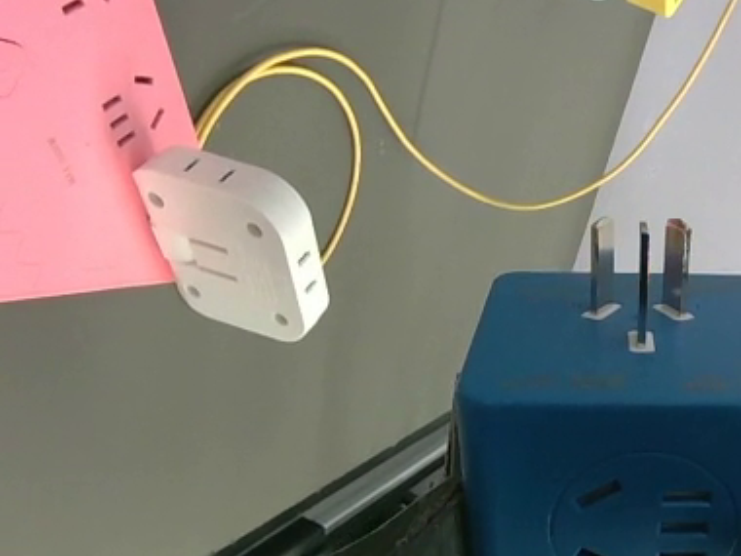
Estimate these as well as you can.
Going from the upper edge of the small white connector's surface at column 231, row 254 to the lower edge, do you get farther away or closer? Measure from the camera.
farther away

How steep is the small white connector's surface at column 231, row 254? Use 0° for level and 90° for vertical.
80 degrees

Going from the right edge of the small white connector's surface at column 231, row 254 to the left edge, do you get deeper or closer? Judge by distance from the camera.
deeper

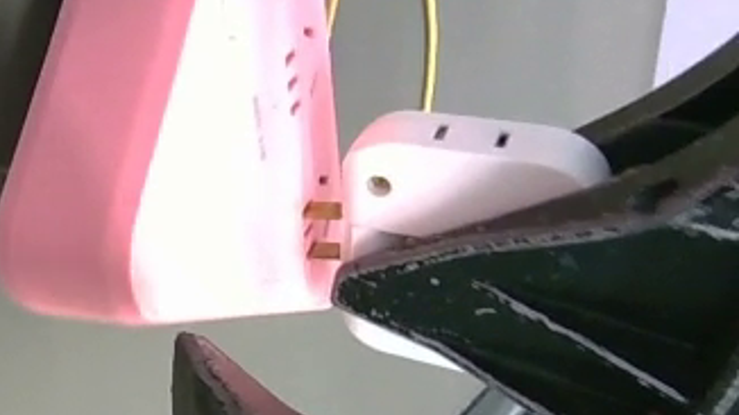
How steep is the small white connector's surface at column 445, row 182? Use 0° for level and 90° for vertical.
75 degrees

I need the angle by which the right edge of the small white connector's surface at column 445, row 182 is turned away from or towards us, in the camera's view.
7 degrees towards us

